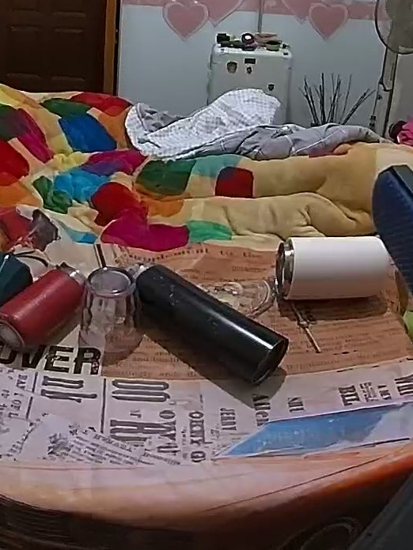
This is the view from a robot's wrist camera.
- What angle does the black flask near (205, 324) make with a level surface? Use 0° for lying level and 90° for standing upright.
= 4 degrees
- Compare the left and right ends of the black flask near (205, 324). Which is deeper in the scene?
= left
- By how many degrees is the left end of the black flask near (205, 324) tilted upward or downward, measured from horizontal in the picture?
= up by 35 degrees
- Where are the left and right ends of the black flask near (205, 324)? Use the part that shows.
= (137, 274) and (276, 370)
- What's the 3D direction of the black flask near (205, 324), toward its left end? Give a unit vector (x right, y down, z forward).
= x=-0.74, y=-0.51, z=0.44
